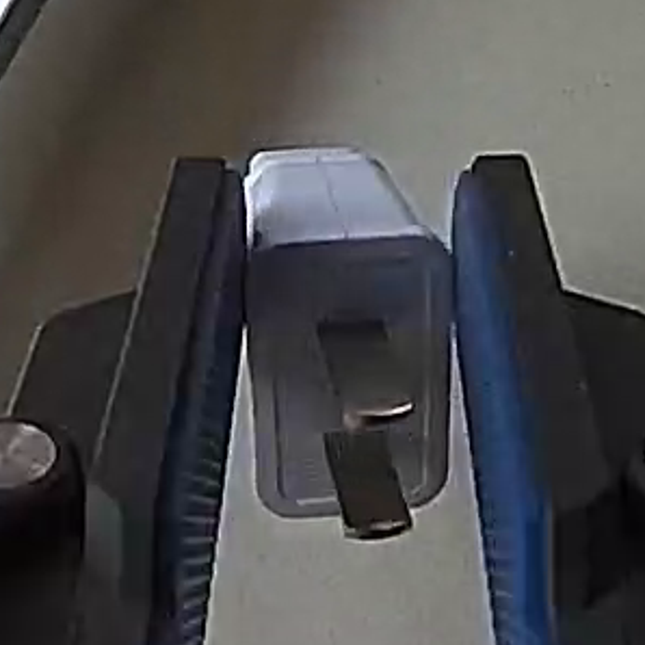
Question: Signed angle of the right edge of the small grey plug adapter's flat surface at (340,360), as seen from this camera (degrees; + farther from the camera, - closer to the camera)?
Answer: -6

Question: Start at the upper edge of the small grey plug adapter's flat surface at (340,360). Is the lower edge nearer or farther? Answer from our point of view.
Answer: farther

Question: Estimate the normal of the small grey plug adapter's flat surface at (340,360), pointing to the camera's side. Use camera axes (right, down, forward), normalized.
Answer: x=-0.10, y=0.49, z=-0.87

